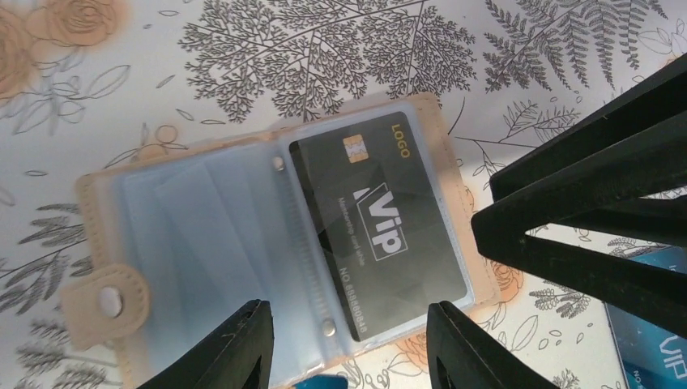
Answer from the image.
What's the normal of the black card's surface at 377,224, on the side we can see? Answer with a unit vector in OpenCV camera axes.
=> x=0.19, y=-0.11, z=-0.98
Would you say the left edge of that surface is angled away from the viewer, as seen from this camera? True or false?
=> false
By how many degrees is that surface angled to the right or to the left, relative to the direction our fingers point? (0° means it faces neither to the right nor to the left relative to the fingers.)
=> right by 14°
